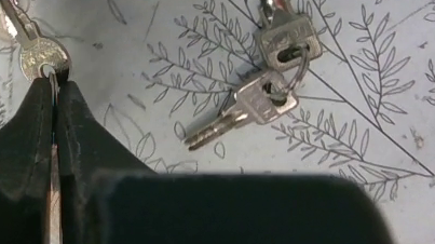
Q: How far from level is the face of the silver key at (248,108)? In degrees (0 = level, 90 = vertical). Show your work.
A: Normal (right, down, forward): (0.17, 0.60, -0.78)
Up: (0.15, 0.40, -0.90)
Result: 14 degrees.
